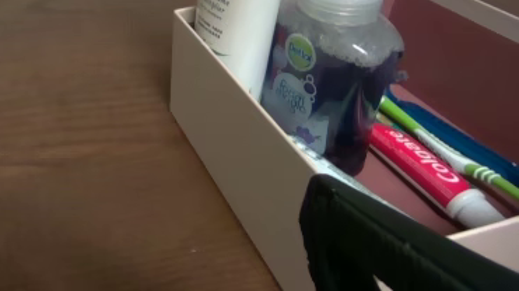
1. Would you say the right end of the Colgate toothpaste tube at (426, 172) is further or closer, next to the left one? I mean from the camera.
closer
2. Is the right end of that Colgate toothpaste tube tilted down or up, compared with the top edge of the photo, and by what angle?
down by 40 deg
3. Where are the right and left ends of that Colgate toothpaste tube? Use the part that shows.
(491, 227) and (372, 127)
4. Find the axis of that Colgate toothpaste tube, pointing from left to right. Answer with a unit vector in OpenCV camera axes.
[0.50, 0.65, -0.58]
